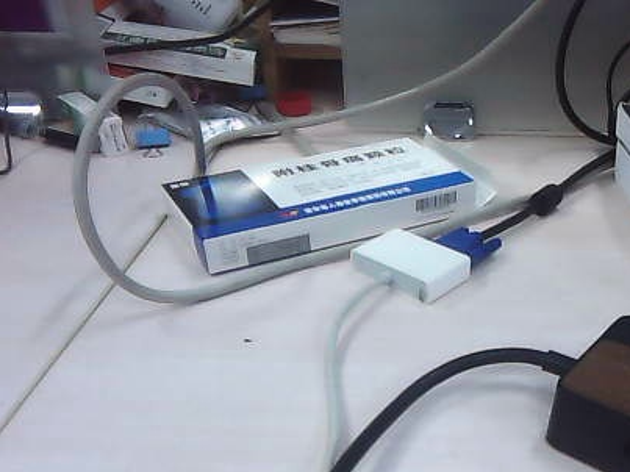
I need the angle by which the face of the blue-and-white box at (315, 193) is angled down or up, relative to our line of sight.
66° up
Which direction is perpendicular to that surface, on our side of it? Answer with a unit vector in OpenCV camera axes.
(-0.06, -0.89, -0.45)
